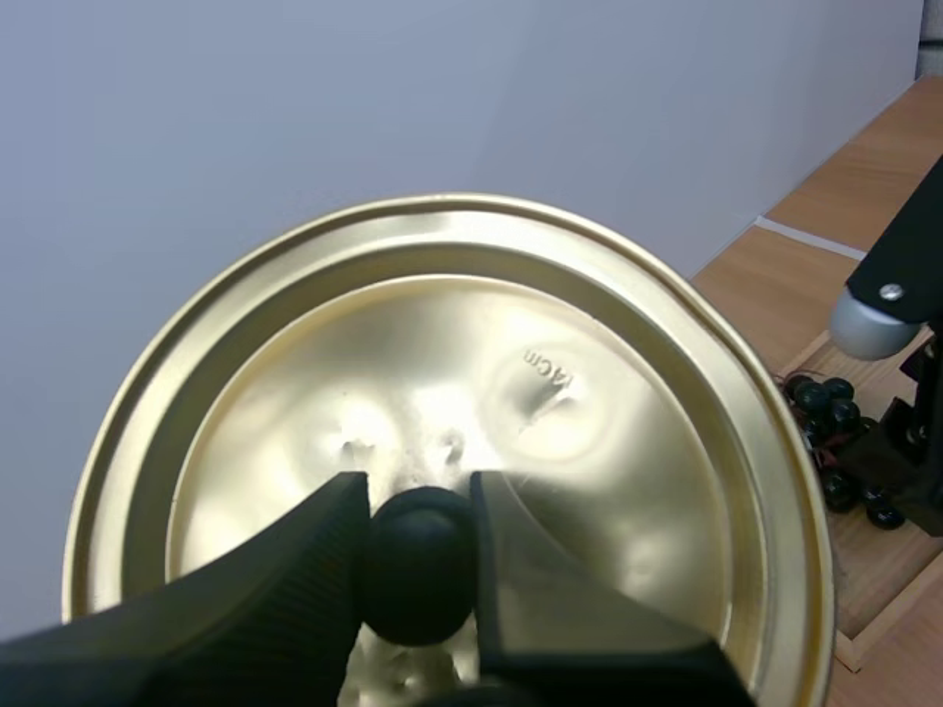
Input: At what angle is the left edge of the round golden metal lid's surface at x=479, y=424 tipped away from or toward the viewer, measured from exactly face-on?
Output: away by 6 degrees
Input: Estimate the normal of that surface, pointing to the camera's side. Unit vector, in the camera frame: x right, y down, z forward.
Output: x=-0.11, y=-0.17, z=-0.98
